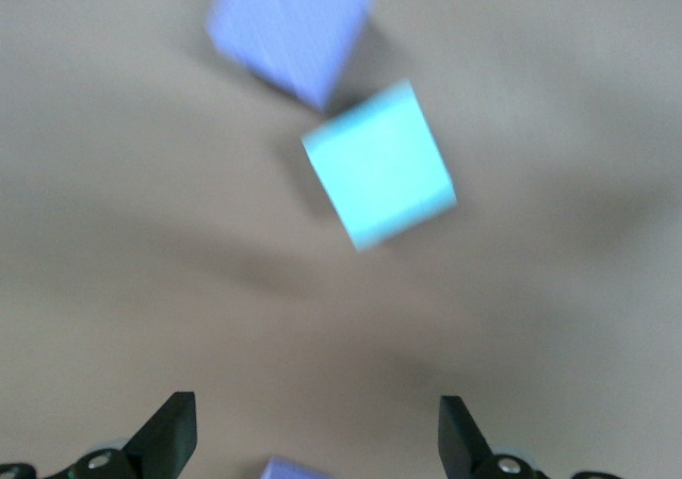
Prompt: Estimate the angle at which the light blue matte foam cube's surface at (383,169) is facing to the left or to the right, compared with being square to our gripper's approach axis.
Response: 2 degrees right.

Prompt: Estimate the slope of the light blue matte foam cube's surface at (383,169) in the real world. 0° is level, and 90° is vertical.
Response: 1 degree.

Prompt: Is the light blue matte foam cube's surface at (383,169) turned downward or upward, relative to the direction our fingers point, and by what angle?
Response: 14 degrees down.

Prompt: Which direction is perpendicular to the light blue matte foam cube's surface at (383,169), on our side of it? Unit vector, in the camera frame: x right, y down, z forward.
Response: [0.03, 0.27, -0.96]

